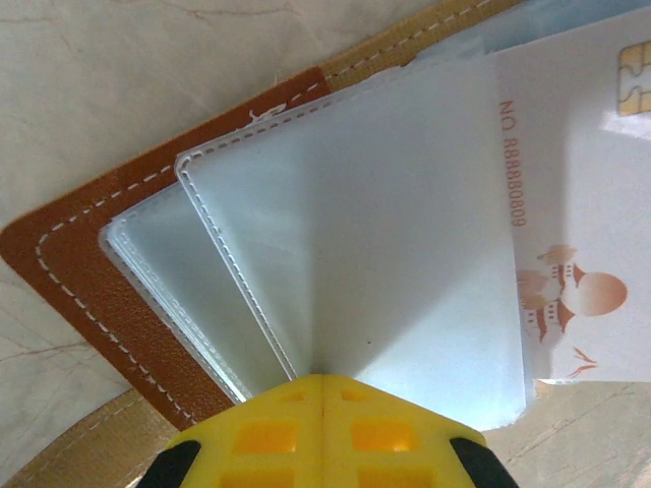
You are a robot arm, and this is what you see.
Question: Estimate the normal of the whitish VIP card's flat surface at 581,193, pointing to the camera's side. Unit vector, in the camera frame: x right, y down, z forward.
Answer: [-0.02, 0.49, -0.87]

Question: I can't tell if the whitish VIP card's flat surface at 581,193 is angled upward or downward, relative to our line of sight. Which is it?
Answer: downward

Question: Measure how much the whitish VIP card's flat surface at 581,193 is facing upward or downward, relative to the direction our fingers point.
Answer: downward by 3°

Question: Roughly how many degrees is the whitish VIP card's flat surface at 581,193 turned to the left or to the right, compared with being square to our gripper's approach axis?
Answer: to the left by 2°

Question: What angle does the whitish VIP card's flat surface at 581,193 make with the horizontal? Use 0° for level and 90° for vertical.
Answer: 18°

